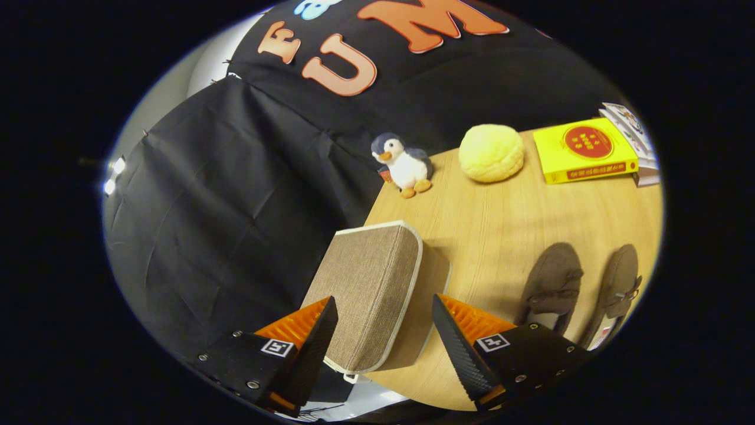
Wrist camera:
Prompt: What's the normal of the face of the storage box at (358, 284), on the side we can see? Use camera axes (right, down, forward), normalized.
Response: [-0.67, -0.52, -0.53]

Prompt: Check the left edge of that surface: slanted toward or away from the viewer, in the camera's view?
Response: Away from the viewer

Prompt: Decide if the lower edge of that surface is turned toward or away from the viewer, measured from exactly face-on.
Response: Toward the viewer

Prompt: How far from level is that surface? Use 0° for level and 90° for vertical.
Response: 3°

